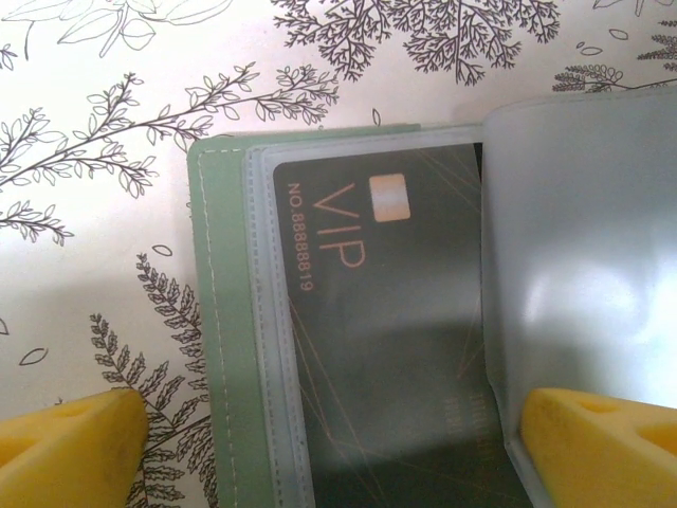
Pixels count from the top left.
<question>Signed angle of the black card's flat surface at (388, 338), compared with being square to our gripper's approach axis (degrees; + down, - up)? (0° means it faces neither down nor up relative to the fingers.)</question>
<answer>-35</answer>
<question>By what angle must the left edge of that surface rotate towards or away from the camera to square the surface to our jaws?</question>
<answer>turn it 4 degrees away from the camera</answer>
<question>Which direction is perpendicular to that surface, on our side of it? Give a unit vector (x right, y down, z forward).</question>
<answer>x=0.05, y=-0.15, z=-0.99</answer>
